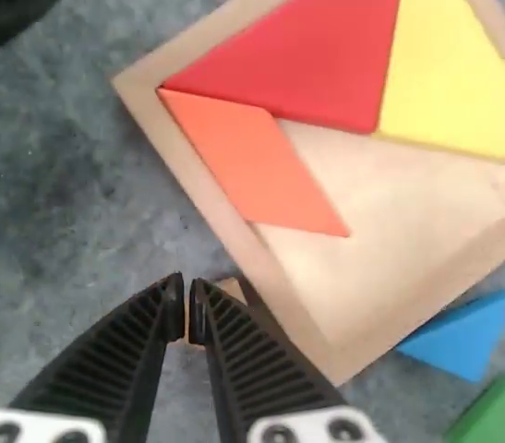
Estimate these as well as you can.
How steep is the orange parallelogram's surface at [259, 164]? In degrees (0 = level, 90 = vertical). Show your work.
Normal (right, down, forward): [0.22, 0.05, -0.97]
Up: [0.18, 0.03, -0.98]
Result: 2 degrees
